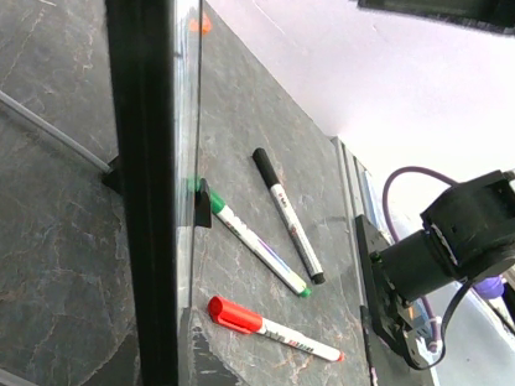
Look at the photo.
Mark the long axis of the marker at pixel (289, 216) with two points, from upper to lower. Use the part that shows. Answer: (256, 149) and (321, 283)
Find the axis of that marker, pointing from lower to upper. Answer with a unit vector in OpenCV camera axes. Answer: [-0.38, -0.81, 0.44]
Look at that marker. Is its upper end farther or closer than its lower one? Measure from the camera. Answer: farther
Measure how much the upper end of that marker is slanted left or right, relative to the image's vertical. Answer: 26 degrees left
